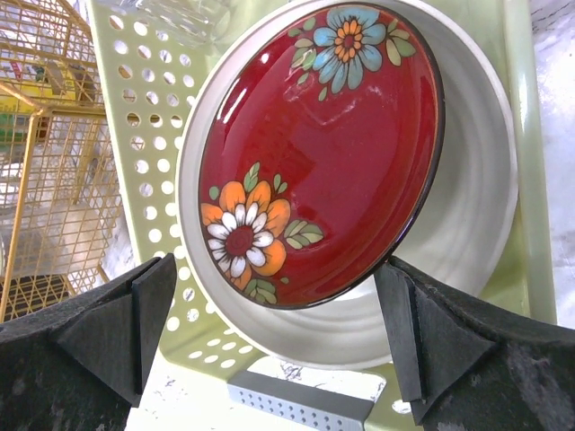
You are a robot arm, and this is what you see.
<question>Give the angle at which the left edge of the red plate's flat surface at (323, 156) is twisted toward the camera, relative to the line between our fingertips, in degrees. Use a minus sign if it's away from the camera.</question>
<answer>-41</answer>
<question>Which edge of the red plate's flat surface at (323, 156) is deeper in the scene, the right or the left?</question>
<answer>Left.</answer>
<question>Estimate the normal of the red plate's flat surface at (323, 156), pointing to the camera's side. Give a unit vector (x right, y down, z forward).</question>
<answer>x=-0.67, y=-0.05, z=-0.74</answer>
